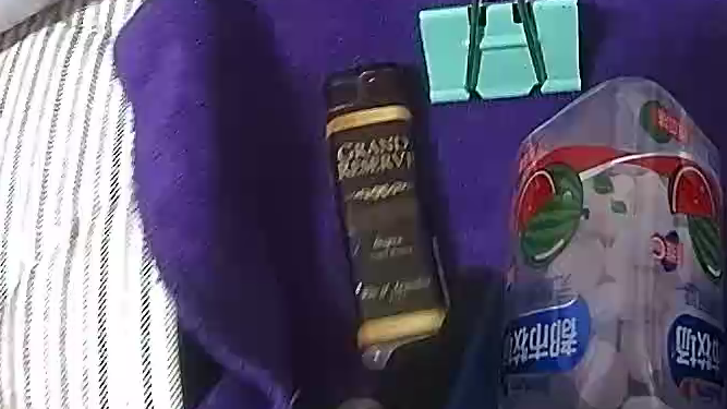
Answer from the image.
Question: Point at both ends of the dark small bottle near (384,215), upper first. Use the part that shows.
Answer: (360,66) and (416,361)

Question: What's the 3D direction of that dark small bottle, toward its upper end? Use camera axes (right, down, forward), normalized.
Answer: (-0.15, -0.89, 0.44)

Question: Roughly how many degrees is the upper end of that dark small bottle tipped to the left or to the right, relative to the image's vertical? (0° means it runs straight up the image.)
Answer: 11° left

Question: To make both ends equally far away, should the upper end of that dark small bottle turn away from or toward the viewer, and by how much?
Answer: turn it 26° toward the viewer

